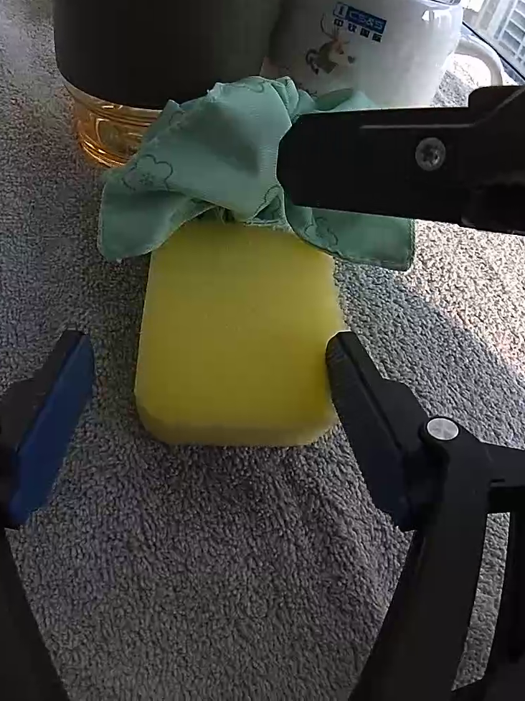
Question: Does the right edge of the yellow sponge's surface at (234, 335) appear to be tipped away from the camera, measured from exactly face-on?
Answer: yep

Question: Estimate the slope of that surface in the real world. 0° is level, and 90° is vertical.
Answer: 5 degrees

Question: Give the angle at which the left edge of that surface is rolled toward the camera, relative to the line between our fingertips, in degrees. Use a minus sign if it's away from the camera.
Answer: 4

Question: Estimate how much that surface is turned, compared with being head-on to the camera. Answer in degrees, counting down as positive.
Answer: -24

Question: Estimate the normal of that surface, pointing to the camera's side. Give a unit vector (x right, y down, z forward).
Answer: (0.19, -0.37, -0.91)

